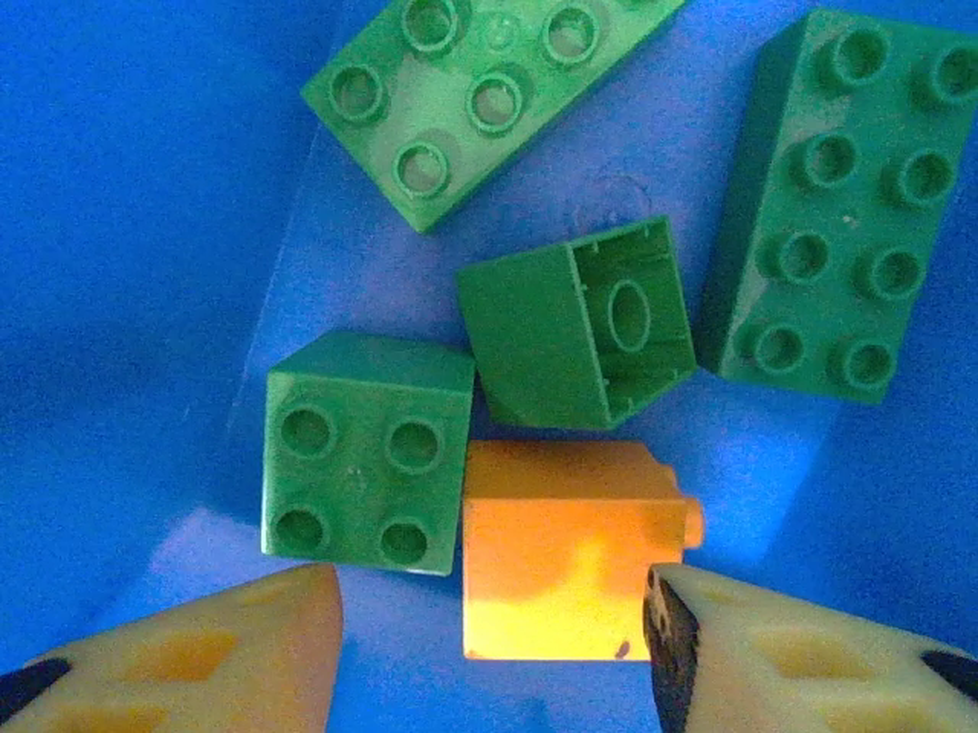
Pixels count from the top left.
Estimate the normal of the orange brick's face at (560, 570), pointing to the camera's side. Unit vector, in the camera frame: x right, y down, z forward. [0.02, 0.15, -0.99]
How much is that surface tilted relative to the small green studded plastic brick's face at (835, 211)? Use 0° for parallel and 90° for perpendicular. 5 deg
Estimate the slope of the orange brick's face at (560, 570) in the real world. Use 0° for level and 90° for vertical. 4 deg
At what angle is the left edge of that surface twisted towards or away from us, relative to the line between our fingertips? 1 deg towards
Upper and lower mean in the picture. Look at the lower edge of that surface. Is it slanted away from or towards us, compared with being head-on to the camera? away
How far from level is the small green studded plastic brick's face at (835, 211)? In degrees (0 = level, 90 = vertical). 1 deg
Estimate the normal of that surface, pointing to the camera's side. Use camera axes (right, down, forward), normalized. [-0.03, 0.22, -0.98]
